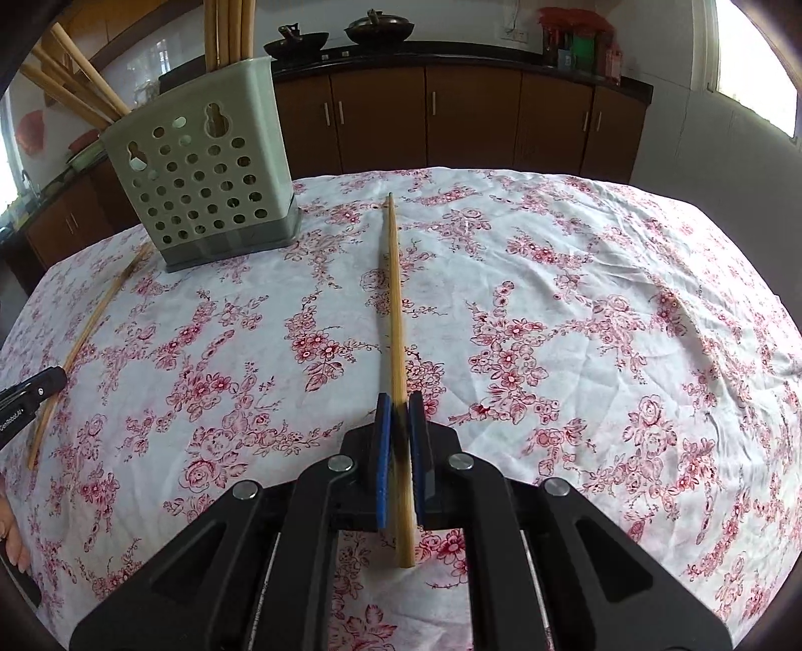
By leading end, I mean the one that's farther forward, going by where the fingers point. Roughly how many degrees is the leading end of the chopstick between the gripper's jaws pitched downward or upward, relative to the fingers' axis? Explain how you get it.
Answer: Ends: upper (391, 193); lower (406, 567)
Axis, lower to upper (right, down, forward): (-0.04, -0.77, 0.64)
Fingers: (0.00, -0.26, 0.97)
Result: 35° up.
